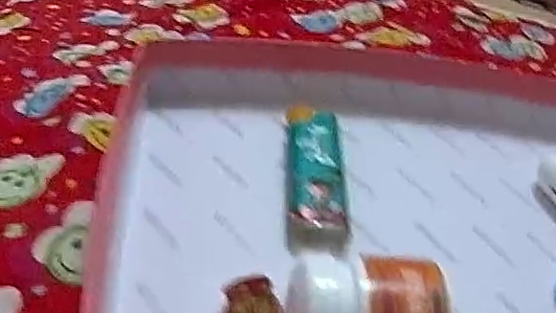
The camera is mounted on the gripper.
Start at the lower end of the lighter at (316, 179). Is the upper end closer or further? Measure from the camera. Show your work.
Ends: upper (309, 107); lower (321, 252)
Axis, lower to upper (right, down, forward): x=0.00, y=-0.62, z=0.78
Result: further
